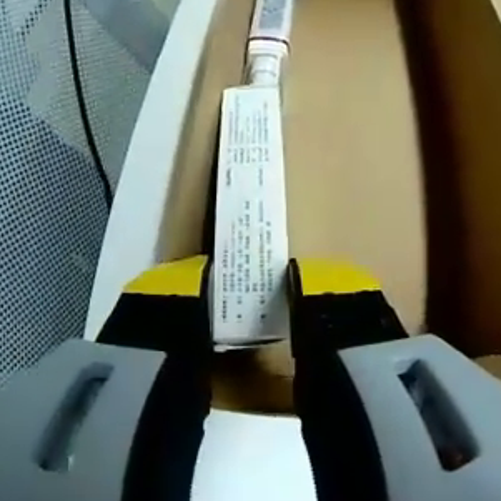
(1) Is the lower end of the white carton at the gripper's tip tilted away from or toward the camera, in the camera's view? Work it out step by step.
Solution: Ends: lower (248, 349); upper (252, 86)
Axis, upper to lower (right, down, forward): x=-0.02, y=0.92, z=-0.39
Result: Toward the camera.
